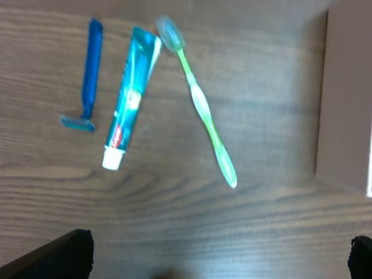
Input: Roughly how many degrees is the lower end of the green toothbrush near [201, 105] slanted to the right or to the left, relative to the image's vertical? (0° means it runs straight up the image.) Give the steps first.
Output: Ends: lower [235, 187]; upper [164, 15]
Result: 22 deg right
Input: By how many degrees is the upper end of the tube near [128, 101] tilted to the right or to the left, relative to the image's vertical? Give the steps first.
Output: Ends: upper [148, 31]; lower [109, 169]
Result: 16 deg right
